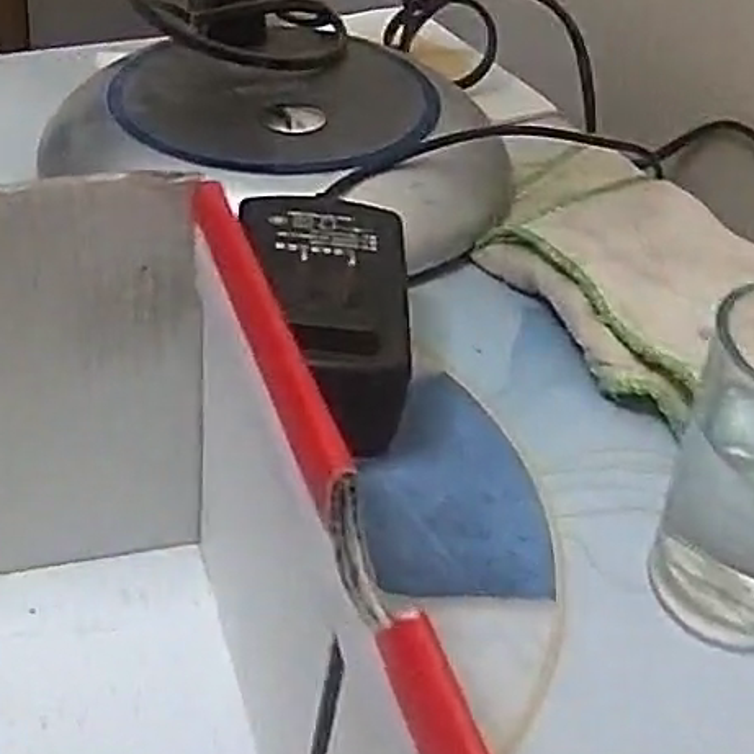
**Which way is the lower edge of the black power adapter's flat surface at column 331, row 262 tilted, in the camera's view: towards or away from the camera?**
towards the camera

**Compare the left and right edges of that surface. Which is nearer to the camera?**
the left edge

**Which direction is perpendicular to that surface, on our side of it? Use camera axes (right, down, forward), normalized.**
x=0.12, y=-0.77, z=-0.63

